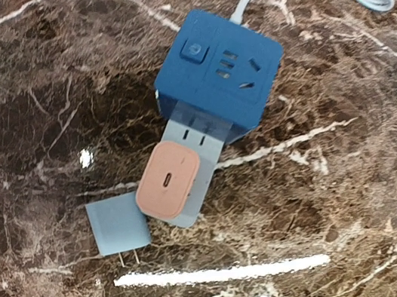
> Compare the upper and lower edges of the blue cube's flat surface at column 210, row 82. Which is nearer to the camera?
lower
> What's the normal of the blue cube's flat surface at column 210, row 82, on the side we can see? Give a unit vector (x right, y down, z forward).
x=0.08, y=-0.11, z=-0.99
